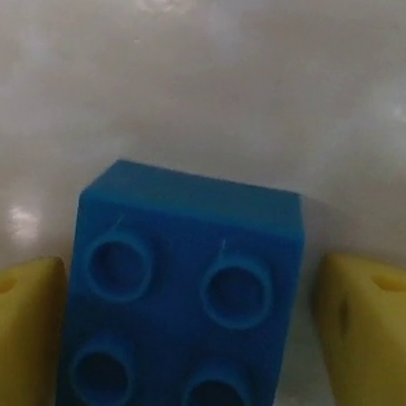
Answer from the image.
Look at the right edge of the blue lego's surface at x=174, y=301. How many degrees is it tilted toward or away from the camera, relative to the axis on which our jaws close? 6 degrees toward
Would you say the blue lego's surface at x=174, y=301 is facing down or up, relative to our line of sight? Down
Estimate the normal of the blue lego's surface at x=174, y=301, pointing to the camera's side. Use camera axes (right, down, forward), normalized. [-0.09, 0.32, -0.94]
